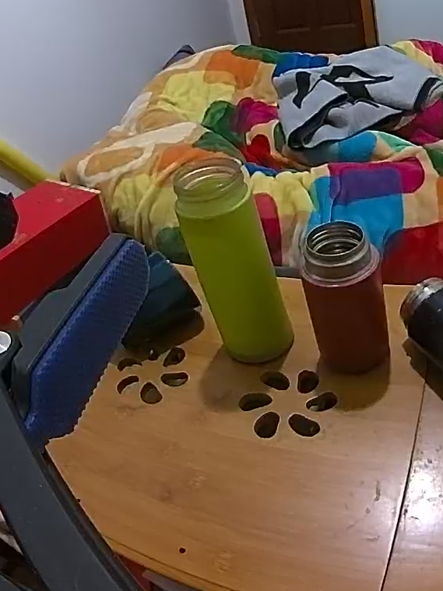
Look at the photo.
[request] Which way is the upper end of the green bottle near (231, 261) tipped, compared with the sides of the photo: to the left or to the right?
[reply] To the left.
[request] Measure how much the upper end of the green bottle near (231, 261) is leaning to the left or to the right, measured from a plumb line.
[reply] 1° to the left.
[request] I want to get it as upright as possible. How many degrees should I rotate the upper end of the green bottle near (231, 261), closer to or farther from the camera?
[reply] Turn it 2° closer to the camera.
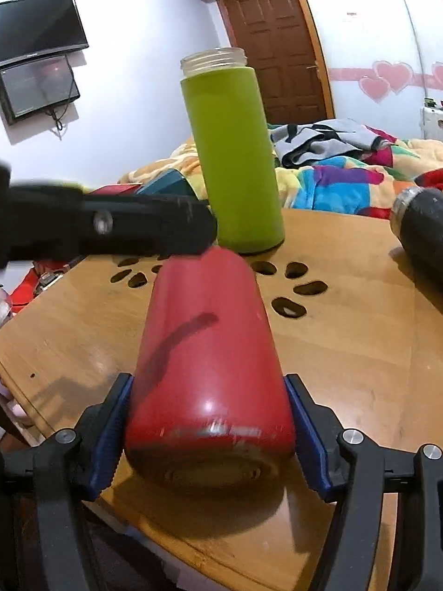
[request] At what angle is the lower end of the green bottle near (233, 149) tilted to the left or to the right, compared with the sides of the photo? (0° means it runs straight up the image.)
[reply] 12° to the right.
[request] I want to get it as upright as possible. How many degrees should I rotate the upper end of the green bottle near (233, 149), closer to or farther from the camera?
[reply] Turn it 1° closer to the camera.
